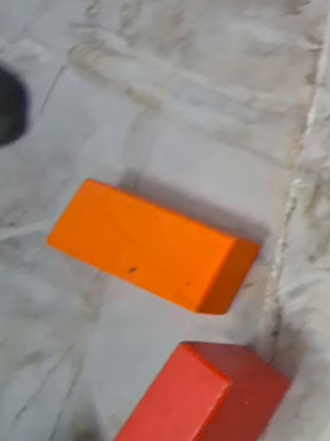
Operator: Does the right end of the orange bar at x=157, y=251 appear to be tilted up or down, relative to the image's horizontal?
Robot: down
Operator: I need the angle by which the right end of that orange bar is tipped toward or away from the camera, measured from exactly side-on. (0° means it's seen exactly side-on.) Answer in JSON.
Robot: {"direction": "toward", "degrees": 49}
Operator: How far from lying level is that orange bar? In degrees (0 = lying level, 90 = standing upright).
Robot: 1 degree
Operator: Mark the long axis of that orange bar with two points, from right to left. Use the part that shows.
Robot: x=242, y=289 and x=61, y=207
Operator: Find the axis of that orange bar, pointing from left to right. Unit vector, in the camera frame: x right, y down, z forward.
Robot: (0.57, 0.33, -0.76)
